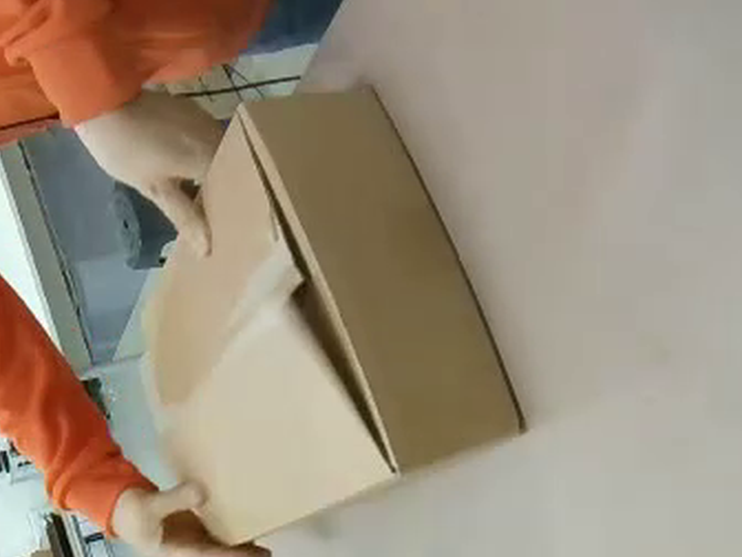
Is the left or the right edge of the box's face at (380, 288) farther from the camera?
the right edge
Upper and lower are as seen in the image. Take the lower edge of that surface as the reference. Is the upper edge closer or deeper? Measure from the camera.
deeper
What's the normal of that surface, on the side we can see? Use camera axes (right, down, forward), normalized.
(0.46, -0.41, -0.79)
